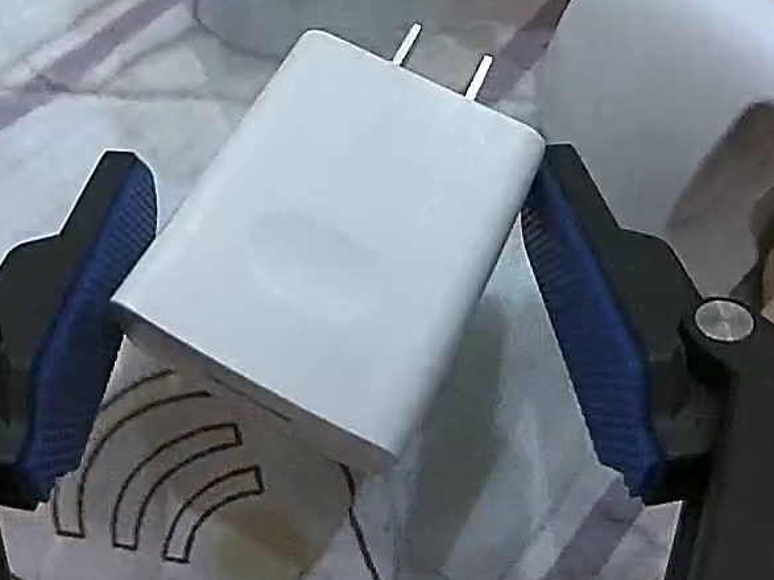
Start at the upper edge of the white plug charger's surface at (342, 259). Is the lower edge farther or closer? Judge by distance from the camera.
closer

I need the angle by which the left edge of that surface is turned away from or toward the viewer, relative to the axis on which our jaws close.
toward the viewer by 5 deg

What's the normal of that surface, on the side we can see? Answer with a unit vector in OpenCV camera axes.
[0.16, -0.28, -0.95]

